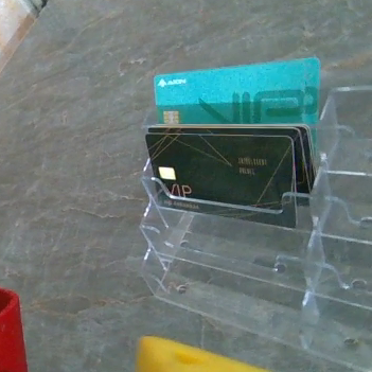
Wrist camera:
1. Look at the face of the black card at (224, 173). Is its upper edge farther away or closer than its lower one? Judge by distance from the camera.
closer
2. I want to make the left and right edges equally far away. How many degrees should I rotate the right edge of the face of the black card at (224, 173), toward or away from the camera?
turn it 27 degrees away from the camera
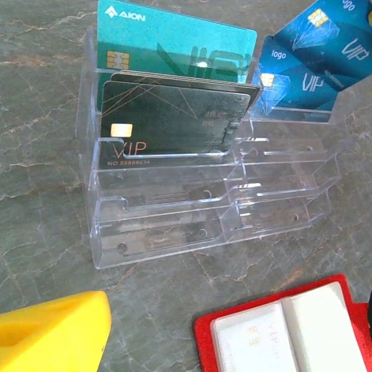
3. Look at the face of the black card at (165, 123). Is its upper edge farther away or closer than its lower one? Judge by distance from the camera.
closer
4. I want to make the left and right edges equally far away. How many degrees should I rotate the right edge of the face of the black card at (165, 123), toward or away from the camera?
turn it 20 degrees toward the camera
